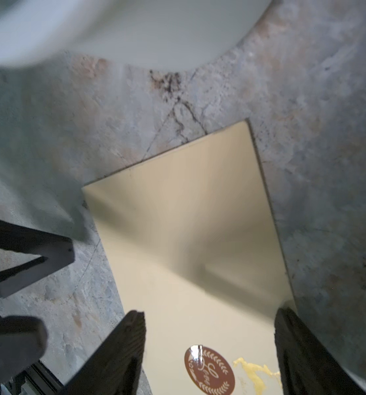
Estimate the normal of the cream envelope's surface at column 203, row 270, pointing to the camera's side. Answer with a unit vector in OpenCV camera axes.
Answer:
x=-0.49, y=0.25, z=-0.83
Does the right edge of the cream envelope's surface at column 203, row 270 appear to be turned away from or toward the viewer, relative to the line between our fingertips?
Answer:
Toward the viewer
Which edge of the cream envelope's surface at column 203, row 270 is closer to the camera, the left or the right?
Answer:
The right edge
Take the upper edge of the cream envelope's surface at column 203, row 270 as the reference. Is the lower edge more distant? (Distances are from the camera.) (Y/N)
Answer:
Y
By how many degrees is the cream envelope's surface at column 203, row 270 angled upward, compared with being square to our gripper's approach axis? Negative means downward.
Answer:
11
